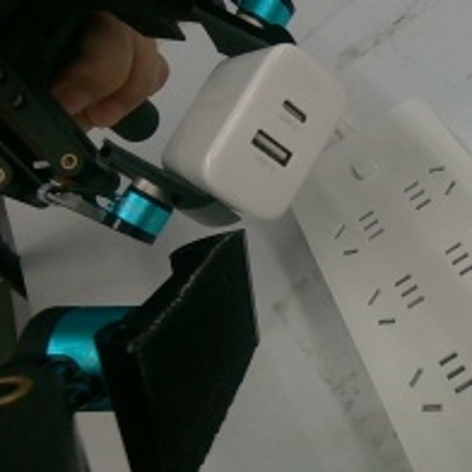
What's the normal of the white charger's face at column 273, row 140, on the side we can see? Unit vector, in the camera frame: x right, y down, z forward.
x=0.17, y=0.08, z=-0.98
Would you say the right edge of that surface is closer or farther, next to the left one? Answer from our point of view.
Farther
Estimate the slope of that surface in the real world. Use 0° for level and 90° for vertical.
61 degrees
